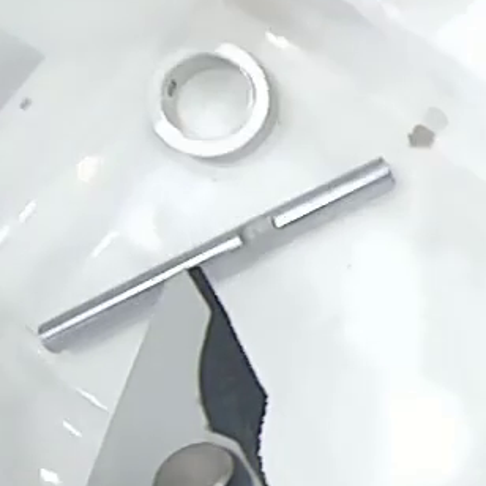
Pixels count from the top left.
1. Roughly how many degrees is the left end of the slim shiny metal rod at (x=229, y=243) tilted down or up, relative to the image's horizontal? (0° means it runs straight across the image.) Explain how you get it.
Ends: left (x=36, y=332); right (x=391, y=169)
Result: down by 25°
